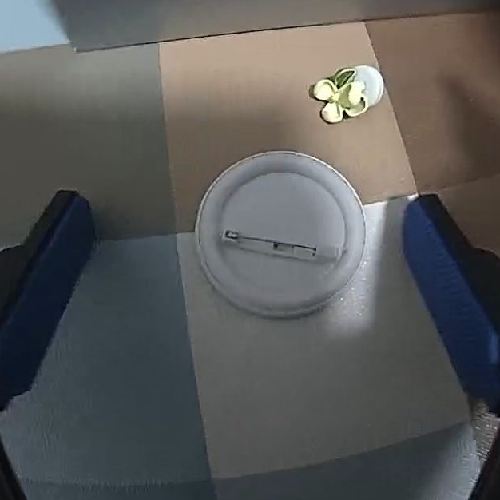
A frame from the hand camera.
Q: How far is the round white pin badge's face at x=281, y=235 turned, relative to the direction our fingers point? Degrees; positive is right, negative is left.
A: 1
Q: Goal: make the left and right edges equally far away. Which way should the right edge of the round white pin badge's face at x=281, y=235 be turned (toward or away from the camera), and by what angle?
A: turn it 6° toward the camera
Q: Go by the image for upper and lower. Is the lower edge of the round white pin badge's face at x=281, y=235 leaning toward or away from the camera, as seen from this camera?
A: toward the camera
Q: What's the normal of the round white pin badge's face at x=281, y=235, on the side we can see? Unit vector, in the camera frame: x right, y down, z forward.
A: x=0.04, y=-0.15, z=-0.99
